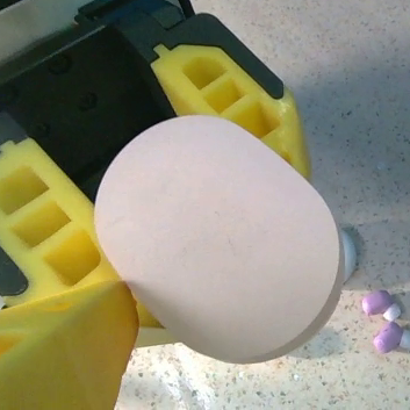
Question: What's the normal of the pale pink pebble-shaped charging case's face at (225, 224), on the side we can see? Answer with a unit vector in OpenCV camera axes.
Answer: x=-0.33, y=-0.30, z=-0.90

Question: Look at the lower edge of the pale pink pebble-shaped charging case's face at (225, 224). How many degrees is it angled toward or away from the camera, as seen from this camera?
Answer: 16° toward the camera

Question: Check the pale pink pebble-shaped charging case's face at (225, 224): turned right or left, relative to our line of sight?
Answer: left

